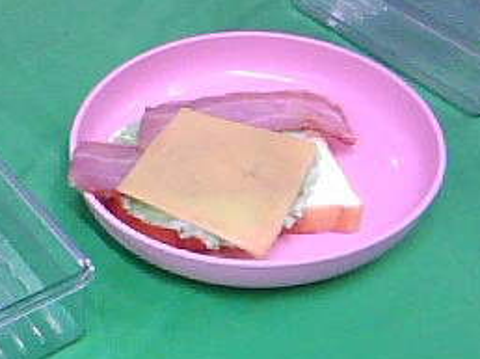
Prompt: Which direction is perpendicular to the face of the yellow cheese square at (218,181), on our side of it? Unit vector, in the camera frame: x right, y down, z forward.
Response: [0.14, -0.61, -0.78]

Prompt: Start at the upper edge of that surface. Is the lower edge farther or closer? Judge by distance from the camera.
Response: closer

